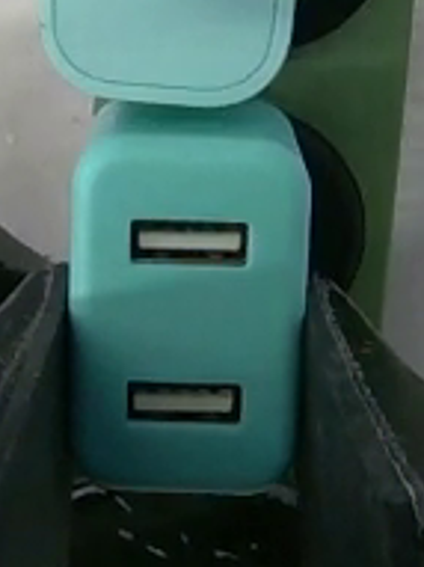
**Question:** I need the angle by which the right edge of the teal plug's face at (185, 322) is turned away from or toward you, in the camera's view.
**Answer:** Toward me by 2 deg.

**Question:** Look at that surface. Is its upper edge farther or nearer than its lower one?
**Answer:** Nearer.

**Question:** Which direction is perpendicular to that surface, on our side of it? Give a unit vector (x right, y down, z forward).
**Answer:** [-0.02, 0.29, -0.96]

